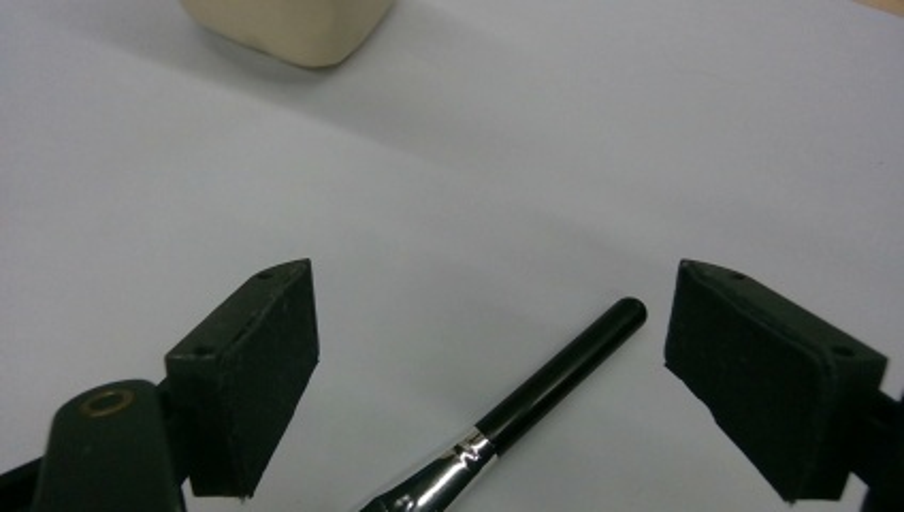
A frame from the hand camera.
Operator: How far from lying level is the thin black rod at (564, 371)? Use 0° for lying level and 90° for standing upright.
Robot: 1 degree
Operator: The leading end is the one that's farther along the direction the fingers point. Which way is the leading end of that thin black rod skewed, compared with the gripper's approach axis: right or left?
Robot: right
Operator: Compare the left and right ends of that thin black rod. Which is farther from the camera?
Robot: the right end
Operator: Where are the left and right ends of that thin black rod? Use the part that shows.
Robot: (487, 439) and (642, 303)
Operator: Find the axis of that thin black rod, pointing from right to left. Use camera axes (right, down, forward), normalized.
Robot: x=-0.78, y=0.52, z=-0.35
